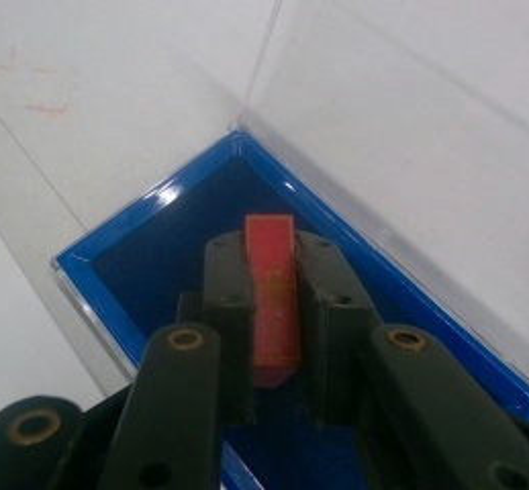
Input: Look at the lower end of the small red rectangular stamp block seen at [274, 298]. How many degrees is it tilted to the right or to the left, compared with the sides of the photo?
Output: 4° right.
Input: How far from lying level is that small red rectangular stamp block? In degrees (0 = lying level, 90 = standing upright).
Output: 2°.
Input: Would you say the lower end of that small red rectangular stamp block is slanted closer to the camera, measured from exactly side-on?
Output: Yep.
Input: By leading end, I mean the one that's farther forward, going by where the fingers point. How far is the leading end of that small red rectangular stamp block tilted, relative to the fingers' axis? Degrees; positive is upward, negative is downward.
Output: 45
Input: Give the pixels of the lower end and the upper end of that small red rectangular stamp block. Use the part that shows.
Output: [281, 386] and [268, 214]
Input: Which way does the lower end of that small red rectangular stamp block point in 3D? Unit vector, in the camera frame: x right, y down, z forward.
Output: [0.06, 0.89, -0.45]
